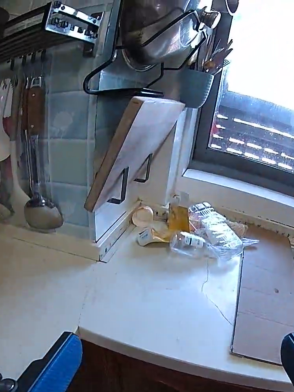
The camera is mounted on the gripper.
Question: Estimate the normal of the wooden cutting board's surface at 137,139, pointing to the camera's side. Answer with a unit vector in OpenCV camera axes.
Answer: [0.84, 0.52, -0.13]

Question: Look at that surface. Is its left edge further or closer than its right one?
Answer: closer

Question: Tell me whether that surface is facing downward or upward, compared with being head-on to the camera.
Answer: down

